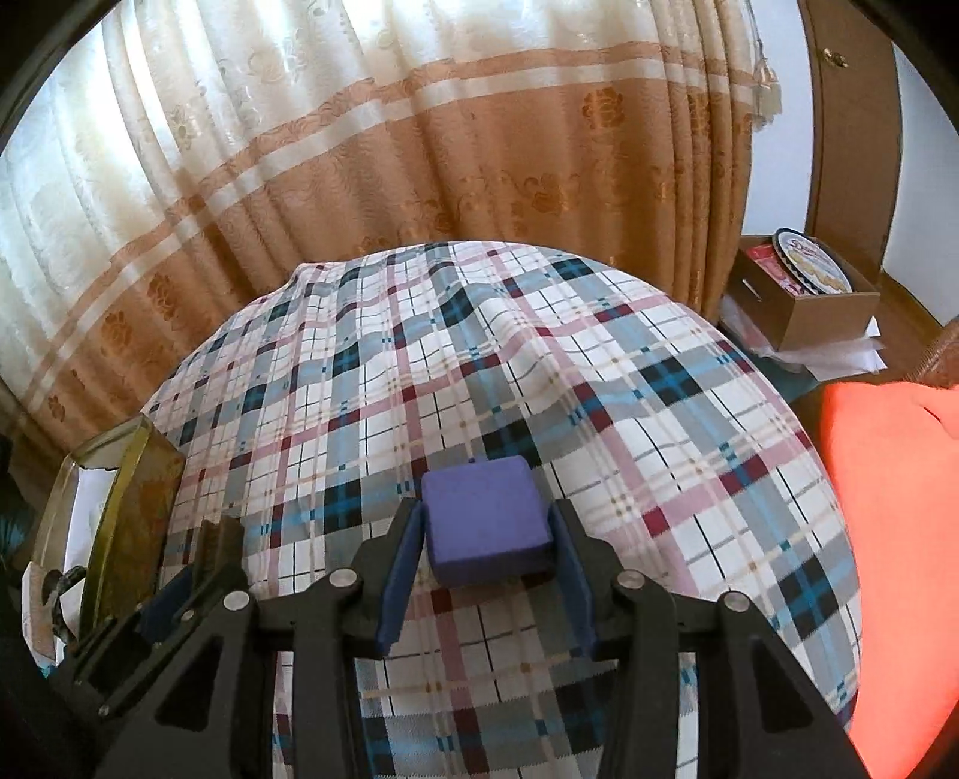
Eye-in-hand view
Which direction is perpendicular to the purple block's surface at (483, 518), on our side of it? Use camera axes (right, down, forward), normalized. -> (-0.05, -0.77, -0.64)
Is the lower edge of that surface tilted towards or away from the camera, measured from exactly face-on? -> towards the camera
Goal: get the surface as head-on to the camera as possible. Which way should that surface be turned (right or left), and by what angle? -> turn it right by 3 deg
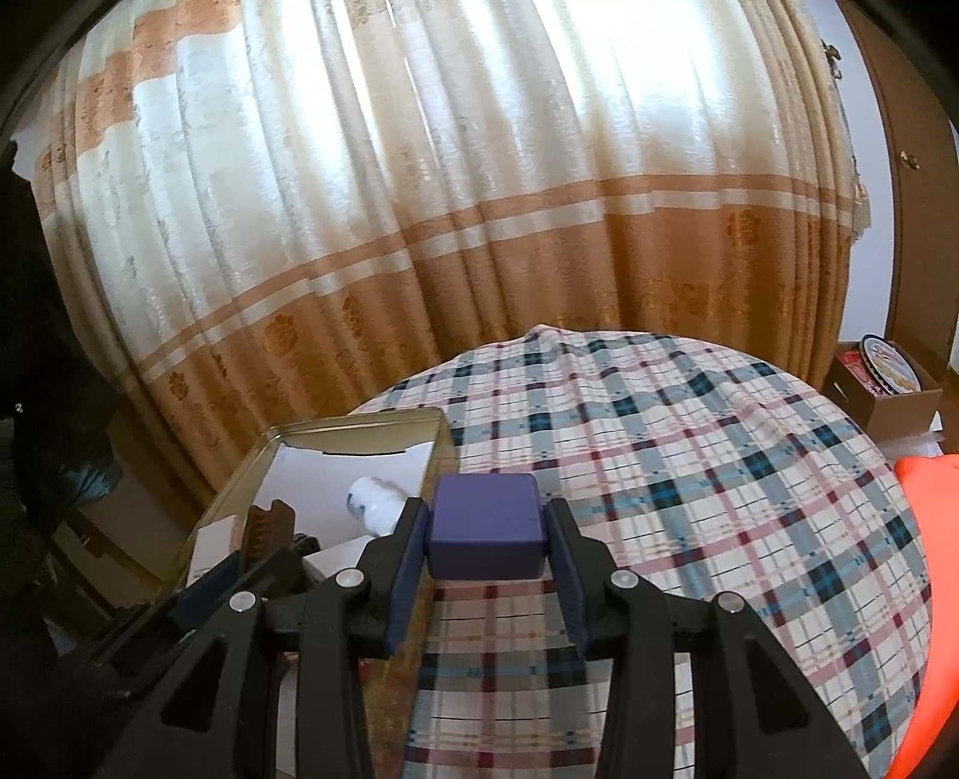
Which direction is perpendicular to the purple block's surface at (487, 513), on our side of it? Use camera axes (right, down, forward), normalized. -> (0.02, -0.88, -0.47)
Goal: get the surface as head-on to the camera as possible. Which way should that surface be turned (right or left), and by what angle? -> turn it left by 3 deg
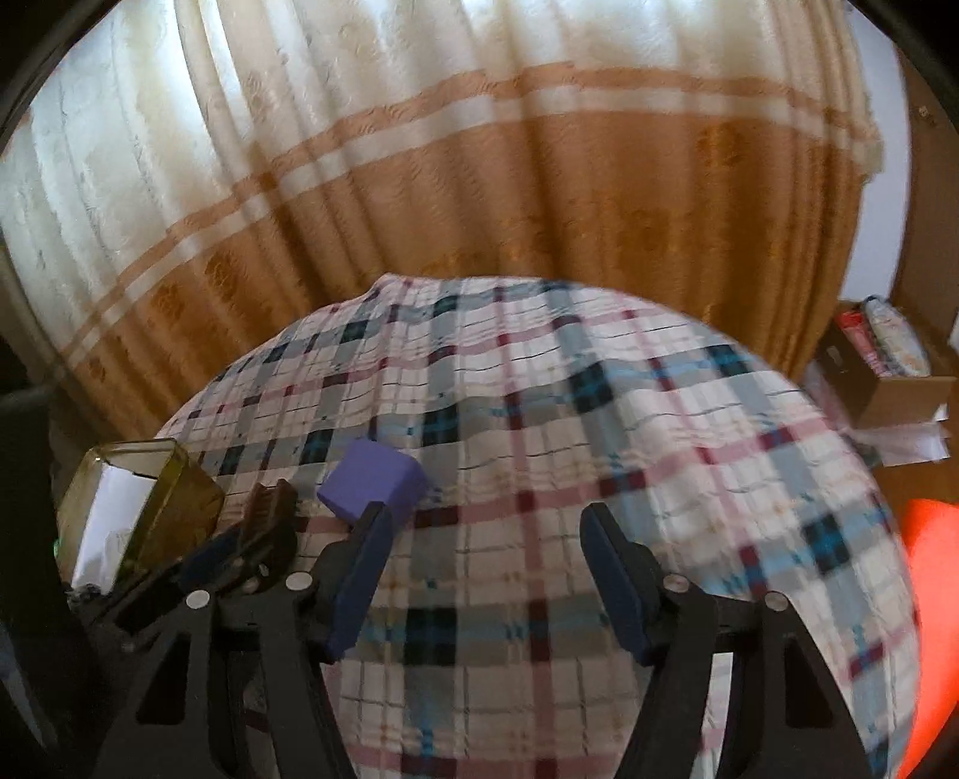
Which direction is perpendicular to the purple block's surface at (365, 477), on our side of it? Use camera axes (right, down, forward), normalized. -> (-0.22, -0.69, -0.69)
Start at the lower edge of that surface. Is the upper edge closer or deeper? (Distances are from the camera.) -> deeper
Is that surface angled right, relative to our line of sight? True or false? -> false
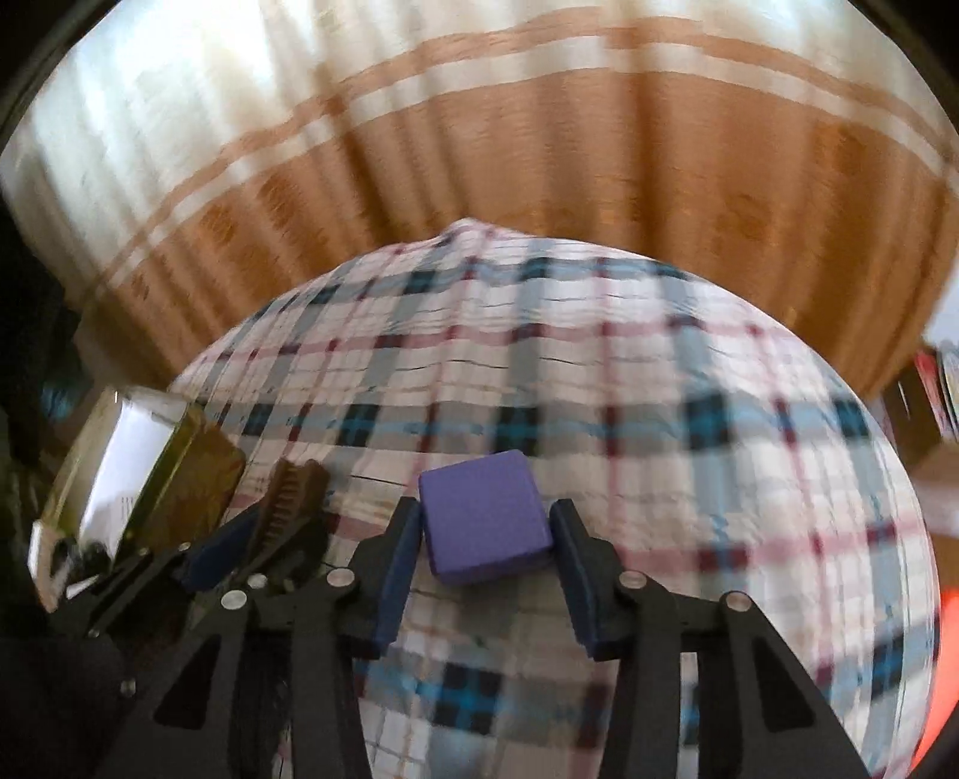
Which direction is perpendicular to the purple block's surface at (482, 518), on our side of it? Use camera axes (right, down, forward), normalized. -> (-0.08, -0.70, -0.71)
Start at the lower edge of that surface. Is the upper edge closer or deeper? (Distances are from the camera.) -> deeper
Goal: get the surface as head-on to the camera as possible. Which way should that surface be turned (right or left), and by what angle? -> turn it right by 5 deg
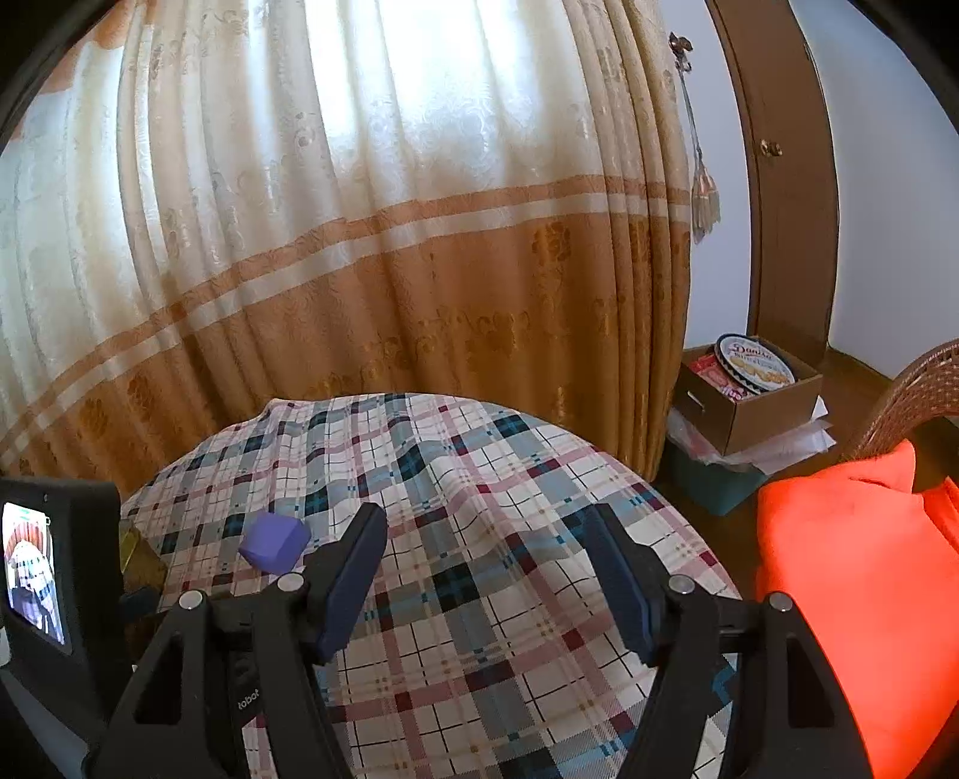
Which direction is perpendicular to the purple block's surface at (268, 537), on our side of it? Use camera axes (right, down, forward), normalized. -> (-0.14, -0.85, -0.51)
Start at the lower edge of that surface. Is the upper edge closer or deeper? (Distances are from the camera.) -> deeper
